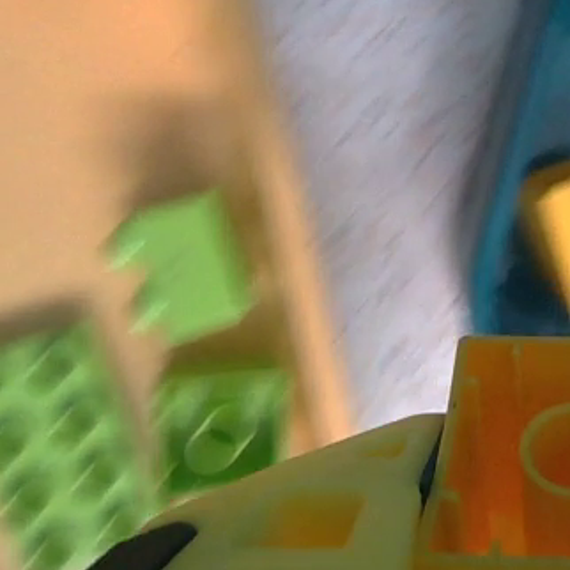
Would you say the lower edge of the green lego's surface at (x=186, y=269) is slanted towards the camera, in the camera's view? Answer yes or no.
no
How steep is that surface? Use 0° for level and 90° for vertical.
2 degrees
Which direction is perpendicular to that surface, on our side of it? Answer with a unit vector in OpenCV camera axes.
(-0.05, 0.23, -0.97)
